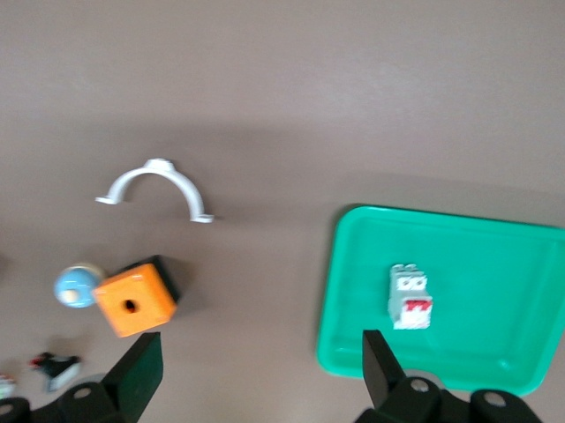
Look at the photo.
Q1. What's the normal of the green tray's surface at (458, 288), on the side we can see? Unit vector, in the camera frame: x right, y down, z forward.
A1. [-0.06, 0.28, -0.96]

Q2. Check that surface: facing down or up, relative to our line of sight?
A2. Down.

